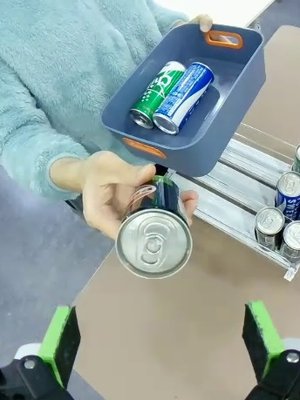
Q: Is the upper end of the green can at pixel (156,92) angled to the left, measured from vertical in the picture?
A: no
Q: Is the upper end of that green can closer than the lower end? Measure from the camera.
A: no
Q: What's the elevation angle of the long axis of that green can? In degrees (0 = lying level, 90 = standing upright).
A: 3°
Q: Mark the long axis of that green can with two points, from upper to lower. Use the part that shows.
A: (179,62) and (135,122)
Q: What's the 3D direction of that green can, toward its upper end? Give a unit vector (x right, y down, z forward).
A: [0.52, -0.84, 0.15]
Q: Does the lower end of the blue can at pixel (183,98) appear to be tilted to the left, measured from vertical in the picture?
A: yes
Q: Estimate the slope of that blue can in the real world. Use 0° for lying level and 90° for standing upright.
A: 3°
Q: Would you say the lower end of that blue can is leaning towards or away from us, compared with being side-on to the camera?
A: towards
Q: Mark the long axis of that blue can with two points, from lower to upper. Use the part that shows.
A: (162,130) and (206,65)
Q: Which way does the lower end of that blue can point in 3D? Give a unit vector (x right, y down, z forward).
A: [-0.52, 0.84, -0.15]
